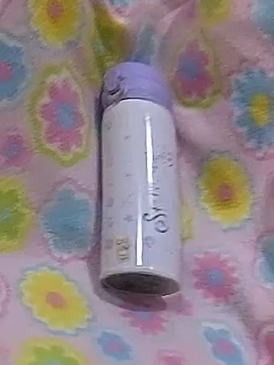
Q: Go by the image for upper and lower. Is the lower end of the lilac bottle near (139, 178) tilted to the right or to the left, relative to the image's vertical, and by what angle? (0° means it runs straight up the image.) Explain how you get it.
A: Ends: lower (142, 296); upper (128, 61)
Result: to the right by 3 degrees
